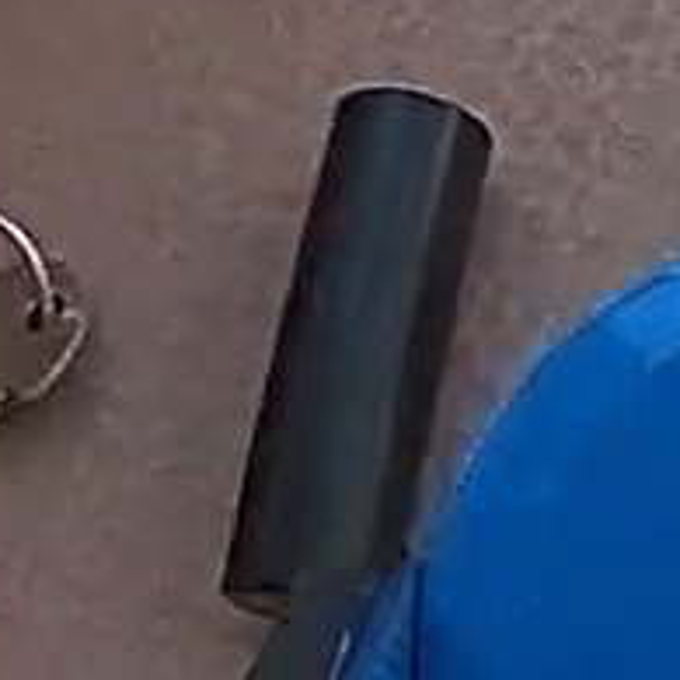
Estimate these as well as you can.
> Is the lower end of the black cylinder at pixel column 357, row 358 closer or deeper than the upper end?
Closer.
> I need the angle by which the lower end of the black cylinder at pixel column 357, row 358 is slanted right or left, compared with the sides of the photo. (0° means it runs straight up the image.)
Left by 15 degrees.
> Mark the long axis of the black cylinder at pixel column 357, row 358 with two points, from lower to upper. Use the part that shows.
column 288, row 627 and column 430, row 91
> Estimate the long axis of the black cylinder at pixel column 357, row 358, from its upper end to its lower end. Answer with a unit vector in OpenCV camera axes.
(-0.25, 0.91, -0.32)
